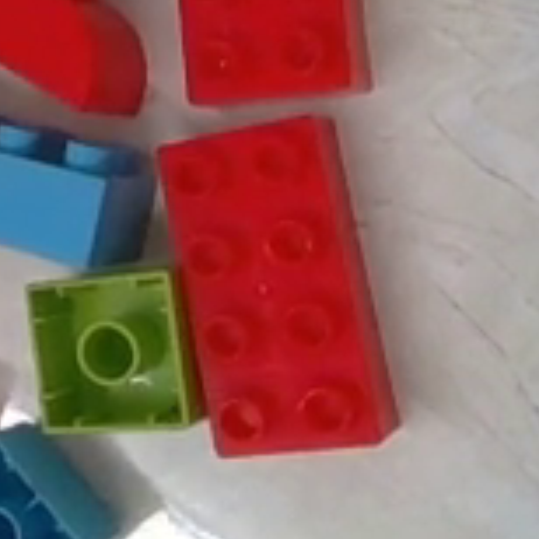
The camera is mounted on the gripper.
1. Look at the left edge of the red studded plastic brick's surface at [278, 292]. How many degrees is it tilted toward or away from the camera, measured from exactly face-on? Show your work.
Normal (right, down, forward): [-0.21, 0.05, -0.98]
Result: Away by 12 degrees
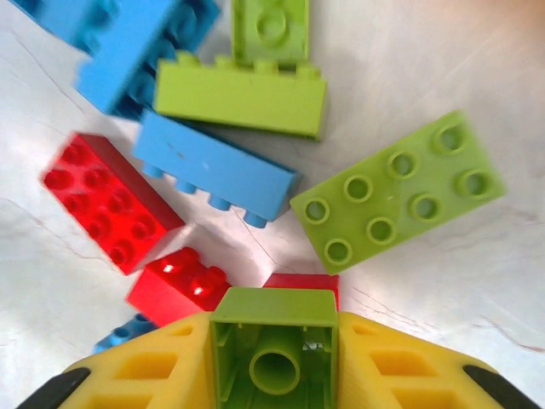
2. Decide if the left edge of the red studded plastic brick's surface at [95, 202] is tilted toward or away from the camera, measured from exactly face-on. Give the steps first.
Normal (right, down, forward): [-0.17, 0.08, -0.98]
Result: Away
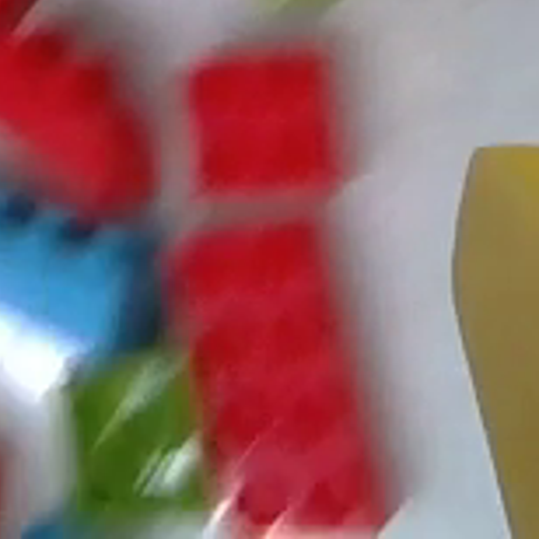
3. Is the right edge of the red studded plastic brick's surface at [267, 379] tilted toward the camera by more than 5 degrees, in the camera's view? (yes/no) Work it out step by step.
Normal (right, down, forward): [-0.28, 0.11, -0.95]
Result: Yes
